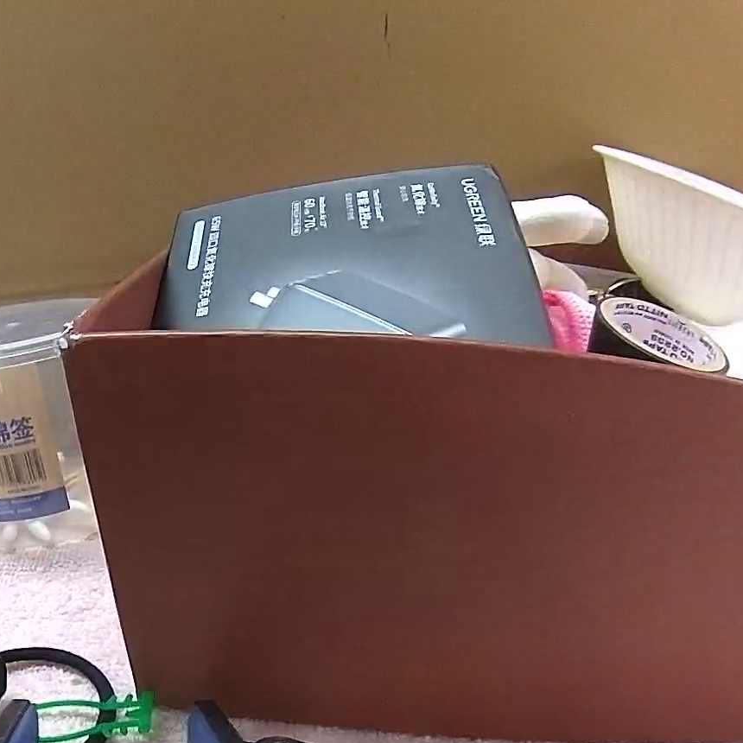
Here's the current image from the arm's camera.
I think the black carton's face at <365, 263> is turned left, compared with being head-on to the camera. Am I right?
yep

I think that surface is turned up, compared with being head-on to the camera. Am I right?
yep

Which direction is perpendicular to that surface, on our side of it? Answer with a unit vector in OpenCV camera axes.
x=-0.15, y=-0.63, z=-0.76

